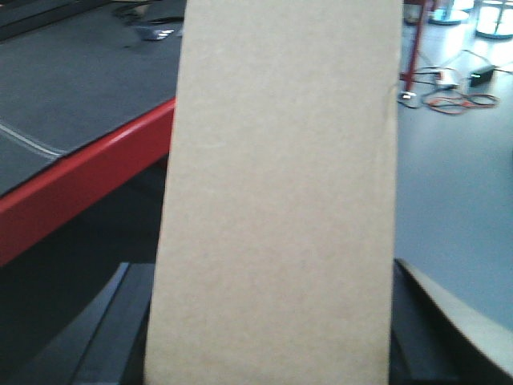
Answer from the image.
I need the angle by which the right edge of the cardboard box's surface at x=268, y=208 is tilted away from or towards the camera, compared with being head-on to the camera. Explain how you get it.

Normal (right, down, forward): (-0.06, -0.14, -0.99)
Result: Towards by 2 degrees

